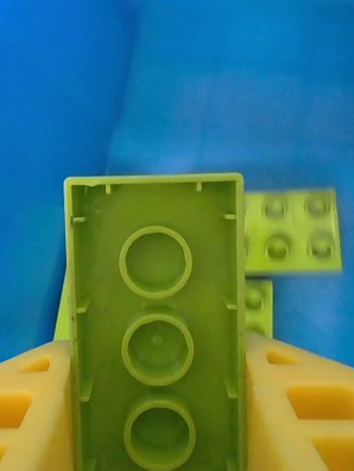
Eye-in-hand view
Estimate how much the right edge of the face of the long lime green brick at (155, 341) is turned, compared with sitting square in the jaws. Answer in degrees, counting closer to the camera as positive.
2
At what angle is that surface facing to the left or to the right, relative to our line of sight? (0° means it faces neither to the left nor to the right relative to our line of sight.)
left by 2°
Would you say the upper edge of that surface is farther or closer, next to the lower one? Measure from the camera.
closer
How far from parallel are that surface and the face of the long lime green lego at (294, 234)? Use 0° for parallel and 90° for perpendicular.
12°
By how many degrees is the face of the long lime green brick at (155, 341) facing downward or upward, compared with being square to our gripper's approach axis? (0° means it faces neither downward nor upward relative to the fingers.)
up by 26°
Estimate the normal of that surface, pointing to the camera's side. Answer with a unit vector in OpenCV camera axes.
(0.01, 0.08, -1.00)
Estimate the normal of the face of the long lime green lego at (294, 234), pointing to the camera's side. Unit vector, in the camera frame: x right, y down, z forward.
(-0.17, -0.04, -0.99)
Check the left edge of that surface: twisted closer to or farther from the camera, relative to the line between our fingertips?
farther
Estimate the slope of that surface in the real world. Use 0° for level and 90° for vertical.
0°
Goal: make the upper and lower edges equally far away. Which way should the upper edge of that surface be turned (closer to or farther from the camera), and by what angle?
turn it closer to the camera by 3°
